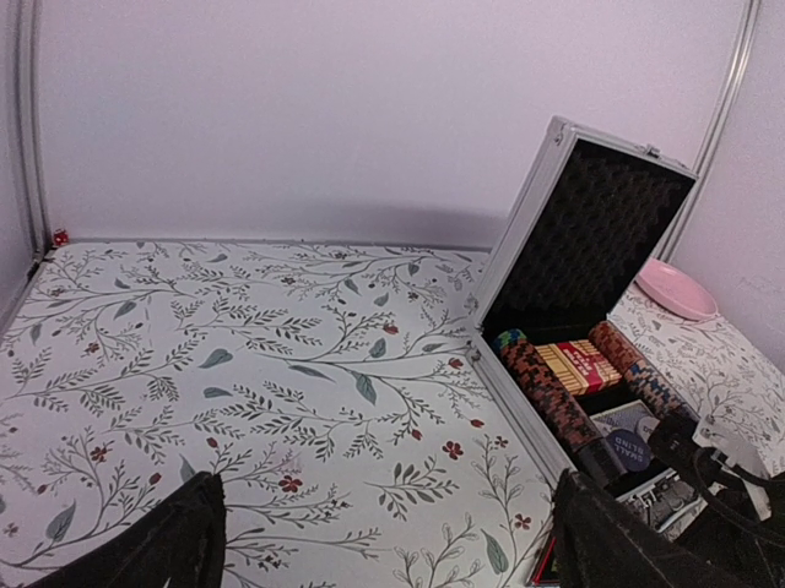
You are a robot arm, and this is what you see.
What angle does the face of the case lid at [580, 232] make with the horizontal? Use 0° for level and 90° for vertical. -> 80 deg
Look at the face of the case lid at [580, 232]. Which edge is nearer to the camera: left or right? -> The left edge
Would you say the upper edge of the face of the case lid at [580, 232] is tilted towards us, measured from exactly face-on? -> Yep
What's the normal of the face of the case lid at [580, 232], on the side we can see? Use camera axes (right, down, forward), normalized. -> [0.30, 0.71, -0.63]
